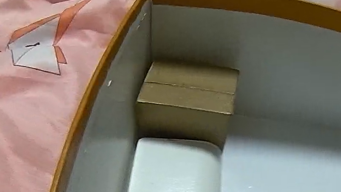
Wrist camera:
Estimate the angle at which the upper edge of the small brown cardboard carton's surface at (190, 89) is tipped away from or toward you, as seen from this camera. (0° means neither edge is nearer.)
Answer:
42° away
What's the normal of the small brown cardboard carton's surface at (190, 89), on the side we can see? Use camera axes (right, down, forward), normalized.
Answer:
[0.03, -0.66, -0.75]
